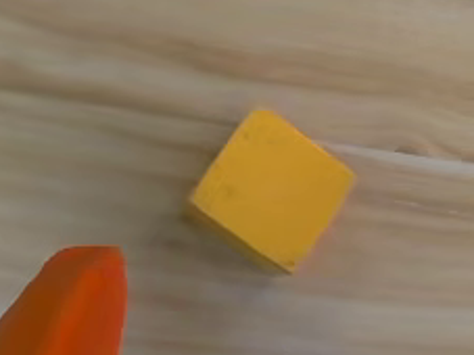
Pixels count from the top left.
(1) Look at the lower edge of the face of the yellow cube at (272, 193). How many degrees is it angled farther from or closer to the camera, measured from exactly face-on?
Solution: 6 deg closer
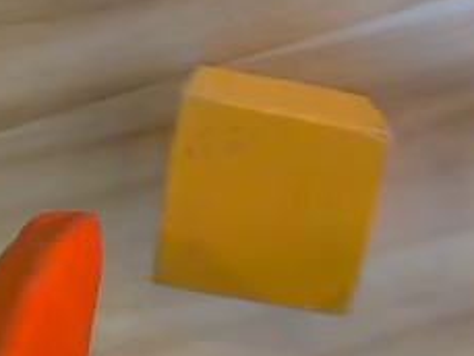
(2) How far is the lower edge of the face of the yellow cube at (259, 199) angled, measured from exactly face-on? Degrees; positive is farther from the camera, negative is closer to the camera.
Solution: 18
